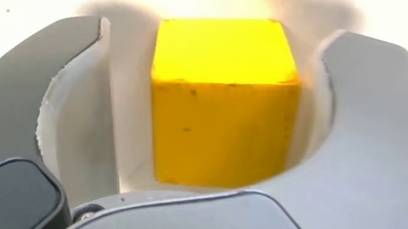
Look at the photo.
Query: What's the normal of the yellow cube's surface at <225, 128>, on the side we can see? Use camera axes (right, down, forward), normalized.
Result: x=-0.03, y=0.54, z=-0.84
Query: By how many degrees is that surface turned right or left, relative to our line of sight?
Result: 0°
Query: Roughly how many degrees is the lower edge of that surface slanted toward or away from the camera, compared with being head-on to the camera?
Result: 35° away
